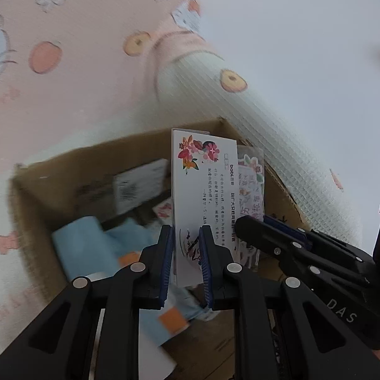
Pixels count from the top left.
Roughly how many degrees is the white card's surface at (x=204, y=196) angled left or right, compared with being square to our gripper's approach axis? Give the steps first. Normal (right, down, forward): (0.40, -0.16, -0.90)
Fingers: (-0.01, -0.30, 0.95)
Result: right by 25 deg
